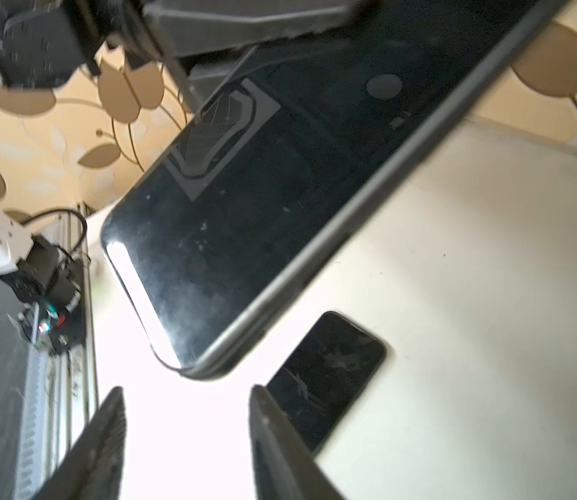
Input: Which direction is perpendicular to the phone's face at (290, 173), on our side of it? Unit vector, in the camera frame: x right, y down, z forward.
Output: [-0.21, -0.38, -0.90]
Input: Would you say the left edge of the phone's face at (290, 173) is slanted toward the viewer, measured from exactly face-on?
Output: No.
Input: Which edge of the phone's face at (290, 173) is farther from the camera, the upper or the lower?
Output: Upper.
